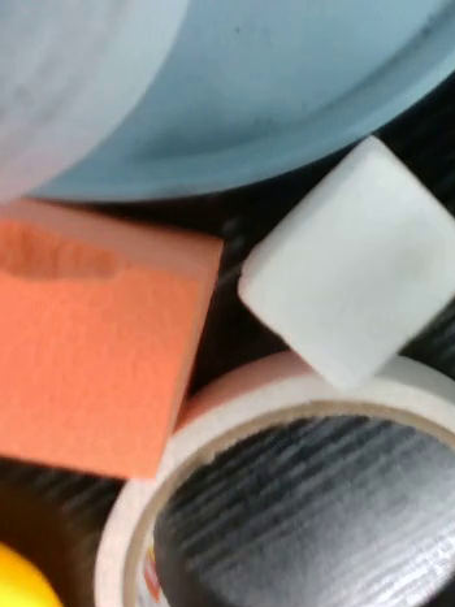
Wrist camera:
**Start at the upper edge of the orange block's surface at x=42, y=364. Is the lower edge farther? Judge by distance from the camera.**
yep

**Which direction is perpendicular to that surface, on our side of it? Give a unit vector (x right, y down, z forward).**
[-0.06, 0.19, -0.98]

